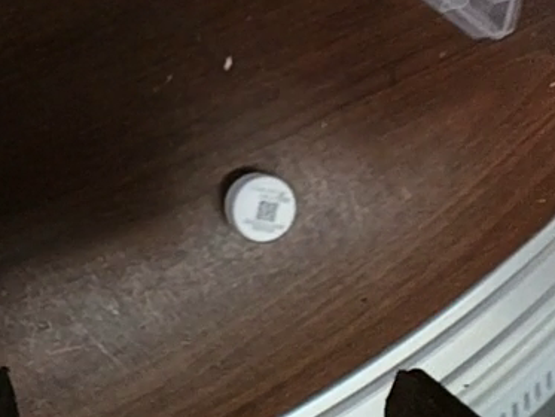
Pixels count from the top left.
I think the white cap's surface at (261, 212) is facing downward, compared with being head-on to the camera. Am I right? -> Yep.
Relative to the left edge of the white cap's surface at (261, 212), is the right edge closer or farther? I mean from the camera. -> Farther.
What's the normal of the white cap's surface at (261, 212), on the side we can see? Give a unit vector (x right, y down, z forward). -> [0.33, 0.15, -0.93]
